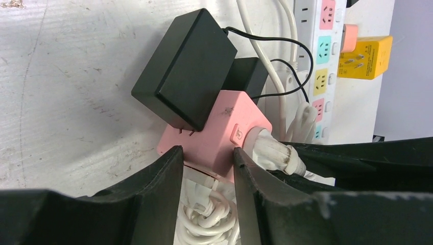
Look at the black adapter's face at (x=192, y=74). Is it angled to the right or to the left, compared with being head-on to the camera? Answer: Right.
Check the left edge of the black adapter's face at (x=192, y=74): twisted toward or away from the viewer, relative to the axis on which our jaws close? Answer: Toward.
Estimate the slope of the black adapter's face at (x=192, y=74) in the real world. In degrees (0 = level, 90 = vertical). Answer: 12 degrees.
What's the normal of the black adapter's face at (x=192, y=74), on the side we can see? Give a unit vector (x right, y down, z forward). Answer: x=0.73, y=0.08, z=-0.68
